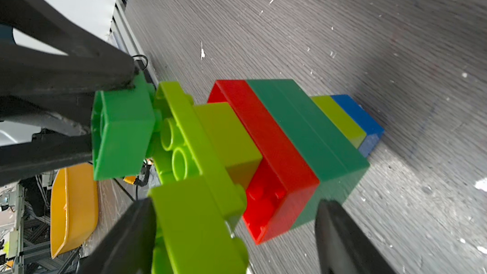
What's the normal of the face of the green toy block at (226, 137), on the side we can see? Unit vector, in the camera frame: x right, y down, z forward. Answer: (0.34, -0.66, -0.67)
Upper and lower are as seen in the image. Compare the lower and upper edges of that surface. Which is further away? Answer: upper
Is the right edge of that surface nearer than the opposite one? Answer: nope
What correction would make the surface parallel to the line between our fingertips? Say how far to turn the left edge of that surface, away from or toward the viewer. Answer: turn it 19 degrees away from the viewer
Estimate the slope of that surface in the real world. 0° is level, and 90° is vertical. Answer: 86 degrees
